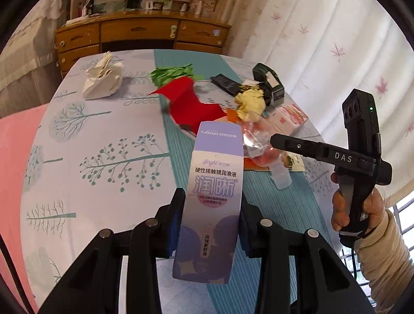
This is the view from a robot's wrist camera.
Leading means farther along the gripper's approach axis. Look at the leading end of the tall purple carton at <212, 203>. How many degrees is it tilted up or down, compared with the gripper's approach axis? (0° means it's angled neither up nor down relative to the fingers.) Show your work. Ends: upper <222, 121>; lower <200, 283>
Axis, lower to upper (right, down, forward): [0.14, -0.93, 0.34]
Fingers: [-0.02, -0.29, 0.96]
Result: 53 degrees up
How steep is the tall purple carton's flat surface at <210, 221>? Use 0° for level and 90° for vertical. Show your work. Normal (right, down, forward): [0.04, -0.33, -0.94]
Up: [0.26, -0.54, -0.80]
Result: 19 degrees
